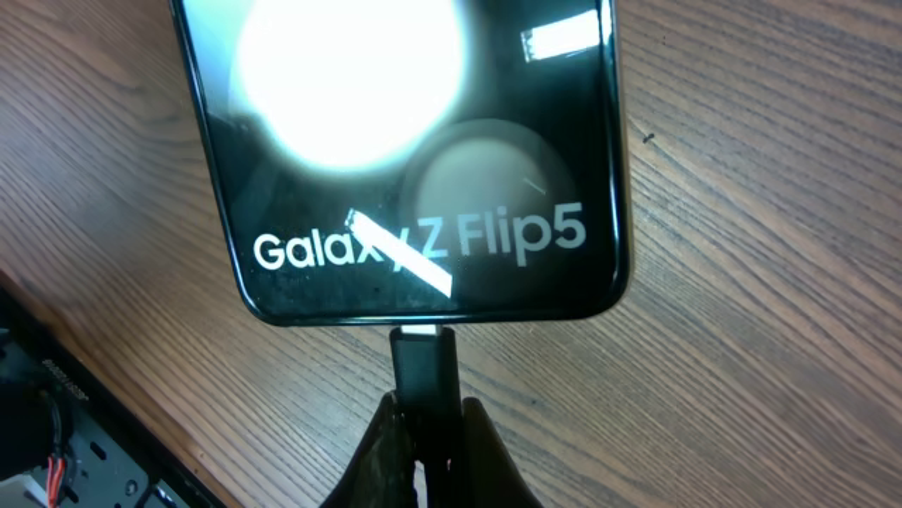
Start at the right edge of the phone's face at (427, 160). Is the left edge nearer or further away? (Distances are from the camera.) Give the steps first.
Normal (right, down, forward): x=-0.22, y=0.24, z=-0.95
Result: Further away
